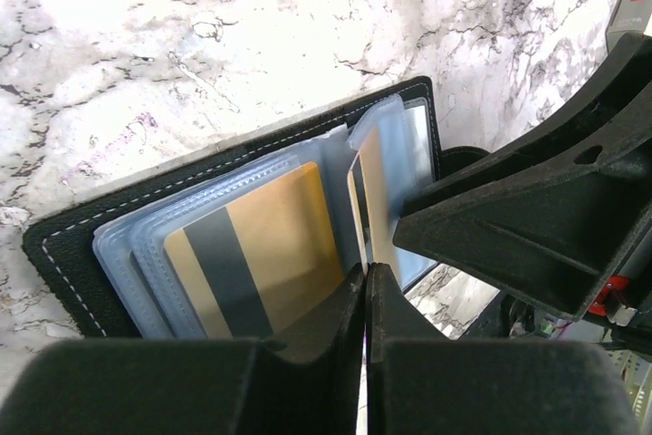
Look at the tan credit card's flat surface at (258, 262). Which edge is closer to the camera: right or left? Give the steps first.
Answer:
Normal (right, down, forward): (0.65, 0.12, -0.75)
Result: The left edge
